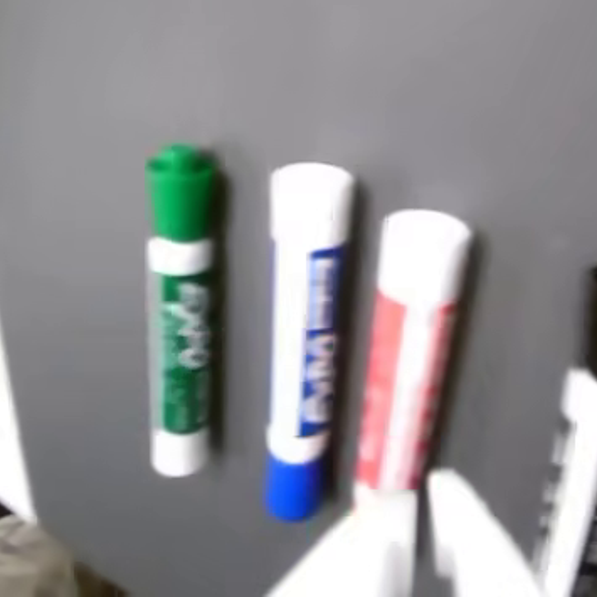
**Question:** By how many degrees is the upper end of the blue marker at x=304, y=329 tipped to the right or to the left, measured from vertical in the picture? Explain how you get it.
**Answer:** Ends: upper x=314, y=163; lower x=293, y=520
Result: 3° to the right

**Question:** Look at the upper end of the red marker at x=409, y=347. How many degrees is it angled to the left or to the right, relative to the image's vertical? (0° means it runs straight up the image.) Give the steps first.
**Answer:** Ends: upper x=430, y=210; lower x=385, y=502
Result: 9° to the right

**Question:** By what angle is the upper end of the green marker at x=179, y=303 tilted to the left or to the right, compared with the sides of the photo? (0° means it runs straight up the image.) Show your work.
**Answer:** Ends: upper x=178, y=145; lower x=180, y=476
Result: 0°

